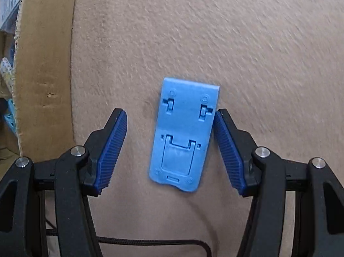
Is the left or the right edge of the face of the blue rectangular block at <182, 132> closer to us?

the right edge

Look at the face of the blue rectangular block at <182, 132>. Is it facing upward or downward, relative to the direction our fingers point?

upward

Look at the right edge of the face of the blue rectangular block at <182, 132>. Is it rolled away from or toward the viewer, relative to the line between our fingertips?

toward the viewer

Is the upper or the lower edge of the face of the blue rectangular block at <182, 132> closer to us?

the upper edge

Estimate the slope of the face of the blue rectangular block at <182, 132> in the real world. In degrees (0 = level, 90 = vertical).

5°

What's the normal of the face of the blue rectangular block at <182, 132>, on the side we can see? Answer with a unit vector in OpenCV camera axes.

[-0.32, 0.27, -0.91]

